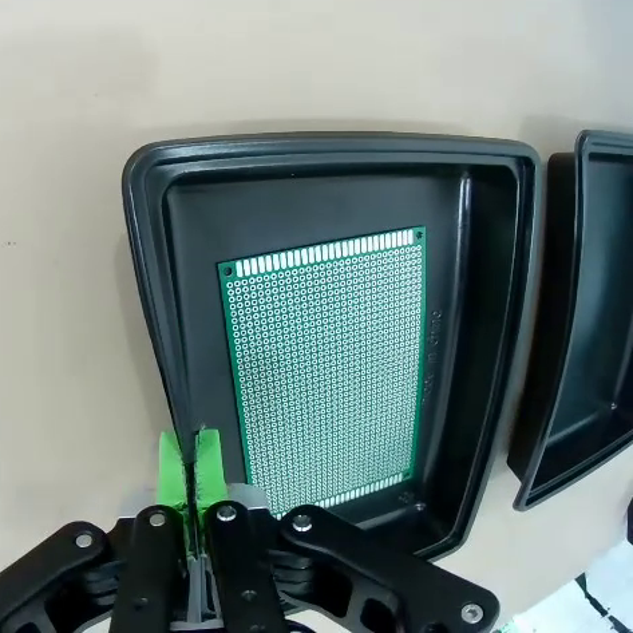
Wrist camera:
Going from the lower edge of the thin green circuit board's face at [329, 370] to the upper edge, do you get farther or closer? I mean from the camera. Closer
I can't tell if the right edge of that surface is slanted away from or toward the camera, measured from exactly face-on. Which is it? Away
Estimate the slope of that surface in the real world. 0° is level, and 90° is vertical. 1 degree
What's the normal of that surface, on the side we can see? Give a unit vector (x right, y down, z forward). [0.42, 0.33, -0.84]
